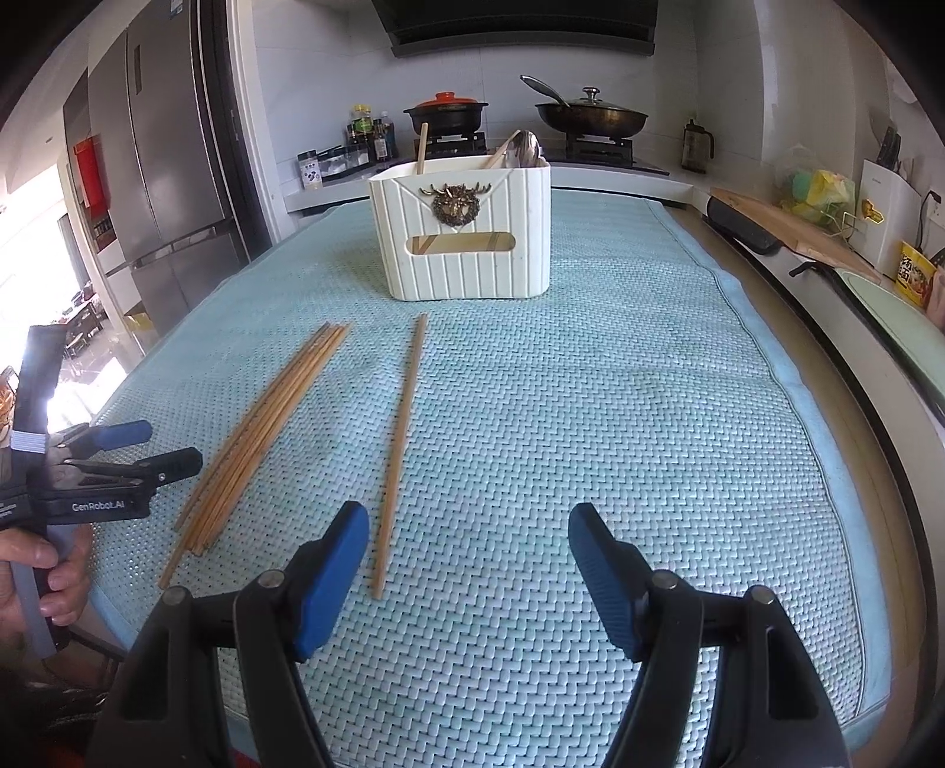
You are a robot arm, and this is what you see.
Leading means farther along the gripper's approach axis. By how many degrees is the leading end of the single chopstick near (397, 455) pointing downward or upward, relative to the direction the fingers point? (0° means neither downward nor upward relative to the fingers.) Up by 30°.
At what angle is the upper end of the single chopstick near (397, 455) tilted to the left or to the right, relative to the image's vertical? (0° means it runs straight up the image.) Right by 9°.
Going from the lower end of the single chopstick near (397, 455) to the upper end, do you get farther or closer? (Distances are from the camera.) Farther.
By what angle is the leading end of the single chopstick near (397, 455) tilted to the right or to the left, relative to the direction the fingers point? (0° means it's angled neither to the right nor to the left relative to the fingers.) Right by 1°.
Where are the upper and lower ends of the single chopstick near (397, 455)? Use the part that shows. (424, 313) and (376, 598)
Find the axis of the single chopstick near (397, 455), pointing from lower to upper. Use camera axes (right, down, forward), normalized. [0.00, -0.66, 0.75]
